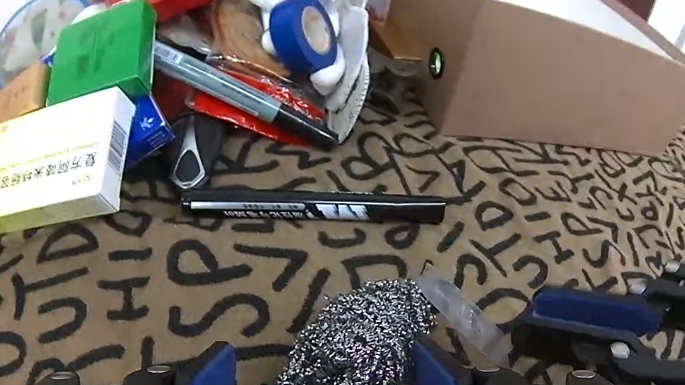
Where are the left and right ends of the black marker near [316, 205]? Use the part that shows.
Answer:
[180, 201] and [452, 212]
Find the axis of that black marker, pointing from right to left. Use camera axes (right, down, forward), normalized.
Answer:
(-0.98, -0.05, -0.20)
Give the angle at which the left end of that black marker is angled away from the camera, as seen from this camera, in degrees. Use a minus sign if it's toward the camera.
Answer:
-9
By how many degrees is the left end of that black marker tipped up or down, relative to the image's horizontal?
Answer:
2 deg up.
